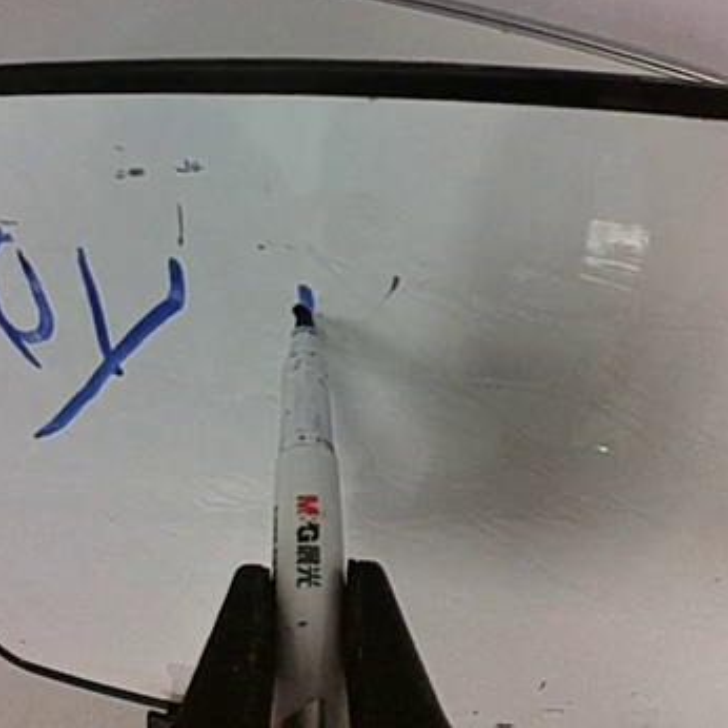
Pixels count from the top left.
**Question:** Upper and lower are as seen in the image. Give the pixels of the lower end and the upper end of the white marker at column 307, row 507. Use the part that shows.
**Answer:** column 311, row 727 and column 303, row 287

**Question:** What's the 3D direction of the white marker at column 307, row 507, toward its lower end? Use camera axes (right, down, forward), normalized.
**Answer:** [0.08, 0.61, -0.79]

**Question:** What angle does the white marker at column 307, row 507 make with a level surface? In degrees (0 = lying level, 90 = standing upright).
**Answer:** 20°

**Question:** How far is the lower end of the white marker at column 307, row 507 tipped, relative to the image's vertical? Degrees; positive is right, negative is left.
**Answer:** 1

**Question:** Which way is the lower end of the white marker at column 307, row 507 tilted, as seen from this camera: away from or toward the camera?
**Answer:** toward the camera

